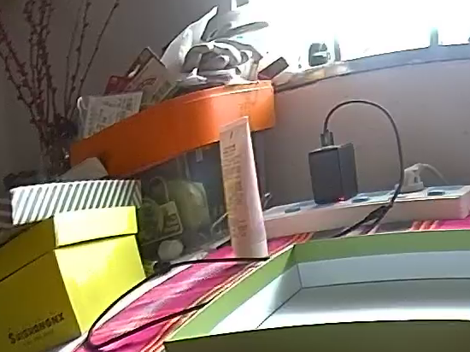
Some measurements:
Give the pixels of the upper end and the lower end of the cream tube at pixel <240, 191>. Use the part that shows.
<230, 121> and <253, 262>
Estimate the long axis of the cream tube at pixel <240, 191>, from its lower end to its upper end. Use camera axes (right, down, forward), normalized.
x=-0.22, y=-0.97, z=0.05
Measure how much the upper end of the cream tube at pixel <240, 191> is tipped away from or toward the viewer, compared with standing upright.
Away by 6 deg
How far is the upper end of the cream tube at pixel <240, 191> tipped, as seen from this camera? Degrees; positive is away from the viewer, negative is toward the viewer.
1
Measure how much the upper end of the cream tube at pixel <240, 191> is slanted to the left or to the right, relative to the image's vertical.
Left by 9 deg
